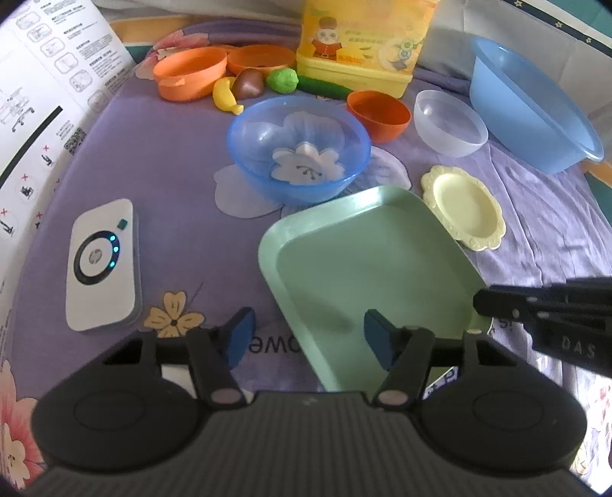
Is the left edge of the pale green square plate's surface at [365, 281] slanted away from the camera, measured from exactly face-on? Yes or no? No.
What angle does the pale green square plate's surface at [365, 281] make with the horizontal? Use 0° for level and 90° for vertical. 2 deg.
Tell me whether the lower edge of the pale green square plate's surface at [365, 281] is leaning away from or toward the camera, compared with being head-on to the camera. Toward.
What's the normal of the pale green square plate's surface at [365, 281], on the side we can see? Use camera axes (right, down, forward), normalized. x=0.08, y=-0.47, z=-0.88
